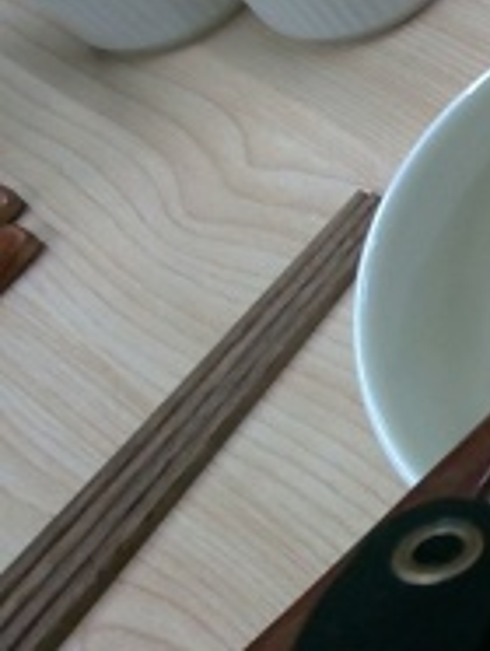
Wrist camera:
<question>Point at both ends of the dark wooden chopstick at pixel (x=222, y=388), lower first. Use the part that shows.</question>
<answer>(x=1, y=645) and (x=379, y=200)</answer>
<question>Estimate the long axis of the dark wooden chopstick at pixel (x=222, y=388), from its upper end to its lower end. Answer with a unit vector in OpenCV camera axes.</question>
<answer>x=-0.58, y=0.81, z=0.01</answer>
